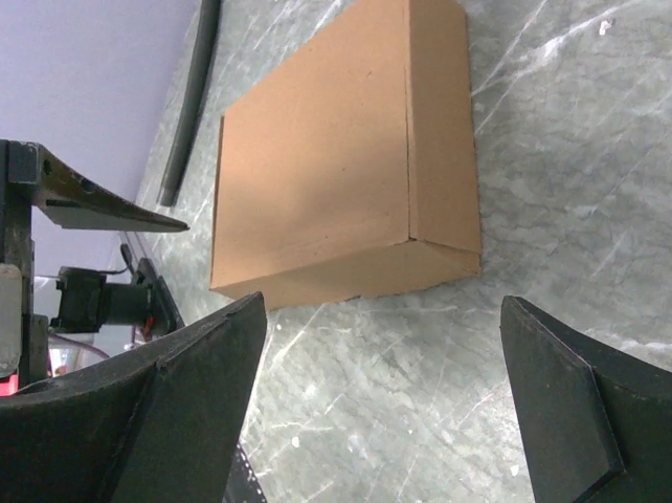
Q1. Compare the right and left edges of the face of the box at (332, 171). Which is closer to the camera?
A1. the right edge

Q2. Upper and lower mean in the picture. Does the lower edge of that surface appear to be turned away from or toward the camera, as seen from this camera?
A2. toward

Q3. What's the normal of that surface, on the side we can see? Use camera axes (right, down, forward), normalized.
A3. (-0.79, -0.14, -0.60)

